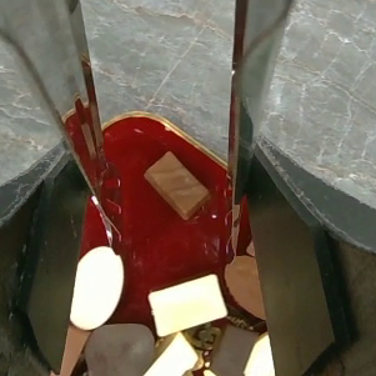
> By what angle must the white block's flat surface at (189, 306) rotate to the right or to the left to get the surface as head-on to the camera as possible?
turn it 3 degrees left
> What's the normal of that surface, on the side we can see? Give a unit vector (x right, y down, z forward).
[0.06, -0.14, -0.99]
